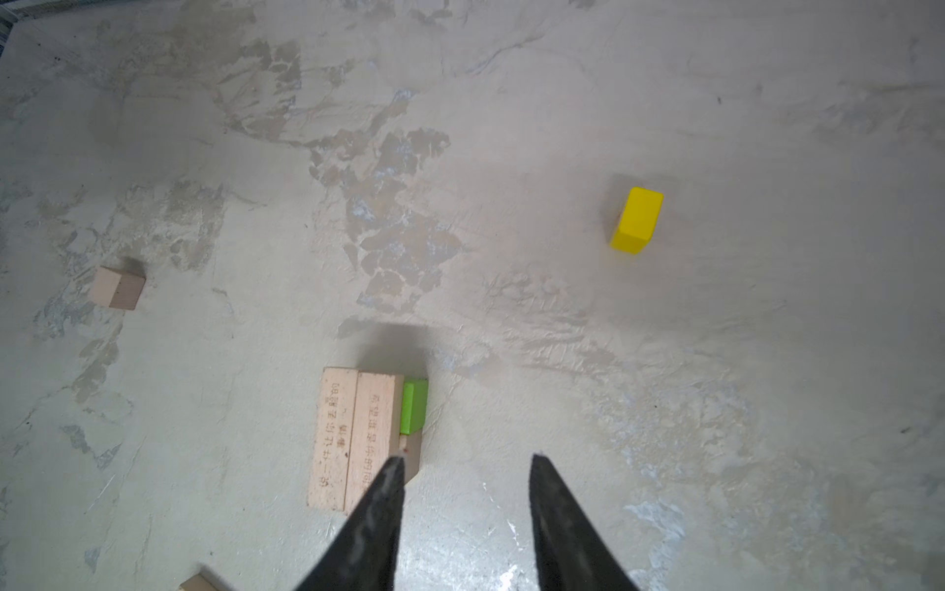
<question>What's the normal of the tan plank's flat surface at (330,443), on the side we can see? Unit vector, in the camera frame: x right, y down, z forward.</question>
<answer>[-0.19, -0.18, -0.96]</answer>
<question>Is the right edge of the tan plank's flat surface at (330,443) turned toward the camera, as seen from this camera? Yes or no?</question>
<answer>yes</answer>
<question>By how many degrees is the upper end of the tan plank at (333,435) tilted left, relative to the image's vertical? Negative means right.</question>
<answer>-5</answer>
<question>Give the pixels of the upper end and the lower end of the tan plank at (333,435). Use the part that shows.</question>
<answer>(339,367) and (326,512)</answer>
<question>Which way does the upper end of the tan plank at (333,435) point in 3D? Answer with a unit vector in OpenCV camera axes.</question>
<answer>[0.02, -0.98, 0.18]</answer>
